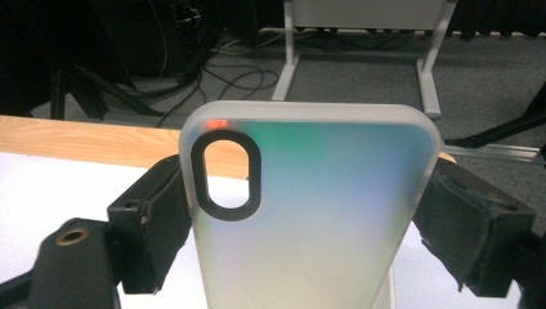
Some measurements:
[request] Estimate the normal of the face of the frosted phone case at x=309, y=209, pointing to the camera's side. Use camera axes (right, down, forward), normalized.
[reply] (0.02, 0.49, -0.87)
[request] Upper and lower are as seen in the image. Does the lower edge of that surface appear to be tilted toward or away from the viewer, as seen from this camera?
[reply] Away
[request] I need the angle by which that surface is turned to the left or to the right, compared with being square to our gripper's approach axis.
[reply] 1 deg right
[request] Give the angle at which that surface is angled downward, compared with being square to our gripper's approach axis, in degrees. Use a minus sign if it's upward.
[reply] 12
